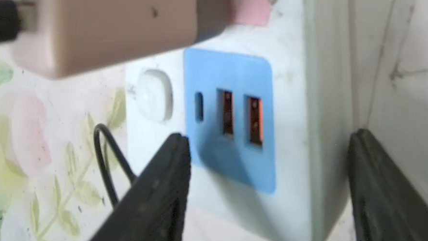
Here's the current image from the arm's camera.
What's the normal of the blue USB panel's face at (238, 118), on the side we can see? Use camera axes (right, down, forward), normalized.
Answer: (-0.66, 0.31, -0.68)
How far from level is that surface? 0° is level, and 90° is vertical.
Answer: 2°.
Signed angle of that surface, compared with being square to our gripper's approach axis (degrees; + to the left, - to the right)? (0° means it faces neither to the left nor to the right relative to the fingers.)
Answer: 36
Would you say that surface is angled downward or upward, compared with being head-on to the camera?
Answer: Downward.
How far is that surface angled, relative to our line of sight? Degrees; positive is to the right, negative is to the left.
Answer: -40
